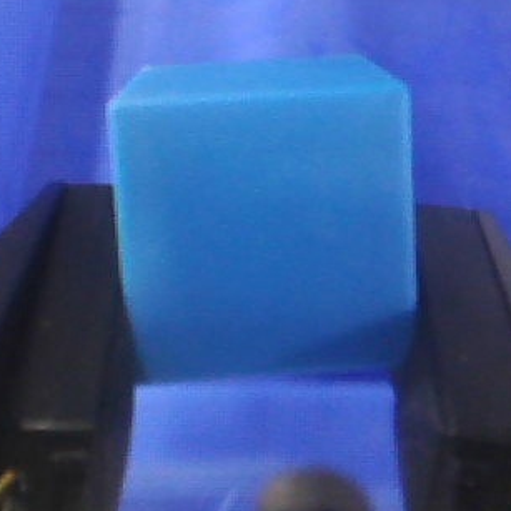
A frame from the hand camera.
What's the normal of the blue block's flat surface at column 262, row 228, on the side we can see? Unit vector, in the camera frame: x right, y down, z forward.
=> [0.04, 0.46, -0.89]
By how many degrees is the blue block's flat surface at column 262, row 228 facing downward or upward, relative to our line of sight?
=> Down by 26 degrees.
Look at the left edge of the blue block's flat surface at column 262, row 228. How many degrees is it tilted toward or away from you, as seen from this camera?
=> Toward by 3 degrees.
